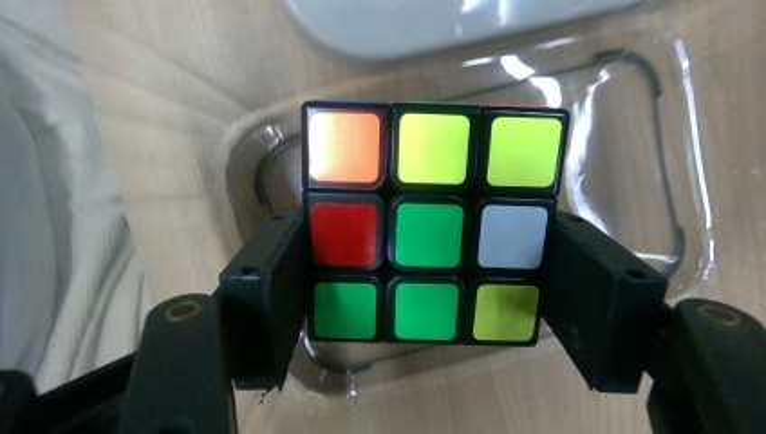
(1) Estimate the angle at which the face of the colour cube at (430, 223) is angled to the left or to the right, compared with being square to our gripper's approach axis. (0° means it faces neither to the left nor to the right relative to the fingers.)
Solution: to the left by 1 deg
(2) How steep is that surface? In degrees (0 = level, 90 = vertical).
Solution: 6 deg
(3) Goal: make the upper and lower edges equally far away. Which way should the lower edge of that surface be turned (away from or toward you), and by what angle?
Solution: turn it toward me by 12 deg
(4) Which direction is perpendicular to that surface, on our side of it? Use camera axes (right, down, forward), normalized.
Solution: x=-0.02, y=0.20, z=-0.98
